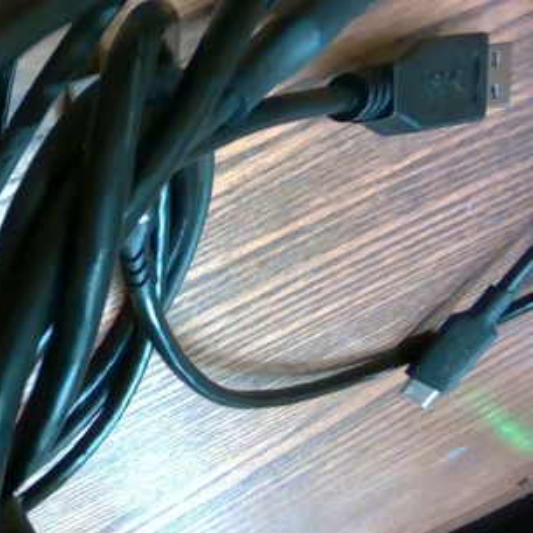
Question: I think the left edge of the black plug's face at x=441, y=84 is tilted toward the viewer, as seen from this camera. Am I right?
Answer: Yep

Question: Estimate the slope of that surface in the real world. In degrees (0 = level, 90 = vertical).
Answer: 31 degrees

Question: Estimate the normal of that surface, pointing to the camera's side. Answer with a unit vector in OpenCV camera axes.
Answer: x=0.40, y=0.15, z=-0.90

